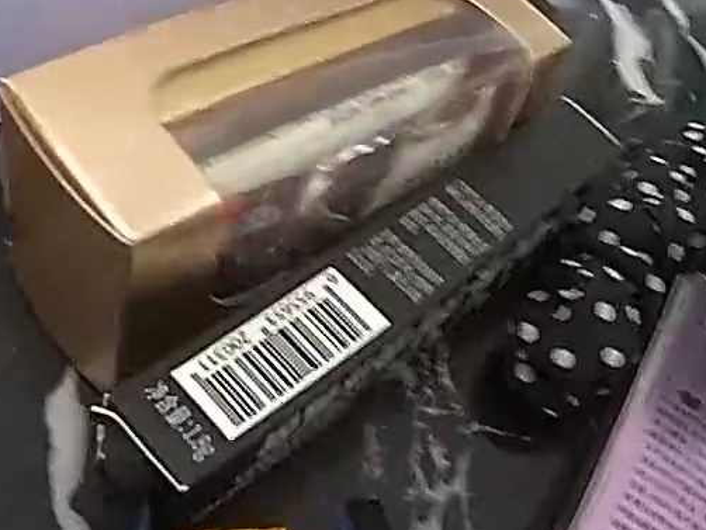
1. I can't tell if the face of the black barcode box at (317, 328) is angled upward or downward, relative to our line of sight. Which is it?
upward
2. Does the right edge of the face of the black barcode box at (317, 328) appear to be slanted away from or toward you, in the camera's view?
away from me
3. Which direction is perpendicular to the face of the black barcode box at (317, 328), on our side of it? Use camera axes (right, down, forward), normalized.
x=0.26, y=-0.59, z=-0.76
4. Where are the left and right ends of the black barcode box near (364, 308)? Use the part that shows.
(119, 487) and (604, 124)
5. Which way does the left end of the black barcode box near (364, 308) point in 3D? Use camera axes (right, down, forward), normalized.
x=-0.67, y=0.46, z=-0.58
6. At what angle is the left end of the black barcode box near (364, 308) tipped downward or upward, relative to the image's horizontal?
downward by 37 deg
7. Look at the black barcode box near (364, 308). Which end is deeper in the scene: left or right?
the right end
